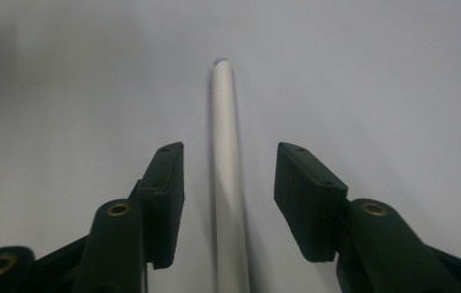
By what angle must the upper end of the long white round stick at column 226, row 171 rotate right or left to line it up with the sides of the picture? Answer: turn it right by 3°
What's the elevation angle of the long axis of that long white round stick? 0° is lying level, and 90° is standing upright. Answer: 0°
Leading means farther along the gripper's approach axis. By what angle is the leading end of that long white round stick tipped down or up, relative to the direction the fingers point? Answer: up by 42°
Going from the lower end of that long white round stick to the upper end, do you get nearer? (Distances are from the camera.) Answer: no
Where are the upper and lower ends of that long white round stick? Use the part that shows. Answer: column 221, row 58 and column 232, row 292
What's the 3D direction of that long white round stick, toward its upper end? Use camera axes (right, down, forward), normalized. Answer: (-0.05, -0.86, 0.50)
